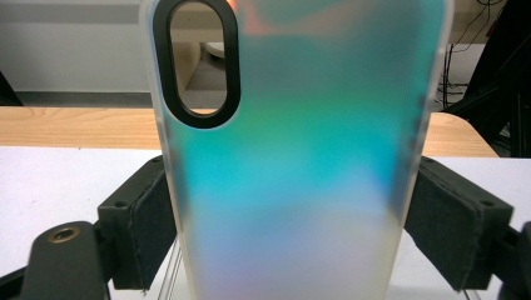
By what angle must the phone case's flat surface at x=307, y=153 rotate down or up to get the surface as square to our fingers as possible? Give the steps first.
Normal (right, down, forward): [0.03, 0.43, -0.90]
Fingers: [-0.01, -0.31, 0.95]
Result: turn it up by 7°

